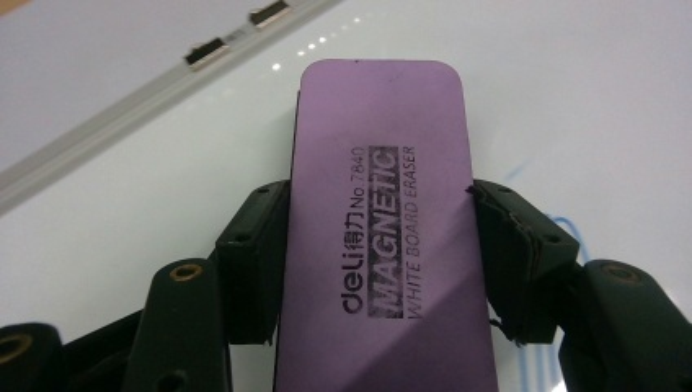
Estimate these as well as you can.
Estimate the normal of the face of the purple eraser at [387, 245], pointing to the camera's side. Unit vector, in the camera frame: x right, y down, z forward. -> (-0.01, -0.36, -0.93)
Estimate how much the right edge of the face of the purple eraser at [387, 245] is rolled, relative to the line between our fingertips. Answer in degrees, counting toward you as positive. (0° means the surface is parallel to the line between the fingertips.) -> 1
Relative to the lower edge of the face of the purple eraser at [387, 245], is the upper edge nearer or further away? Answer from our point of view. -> Further away
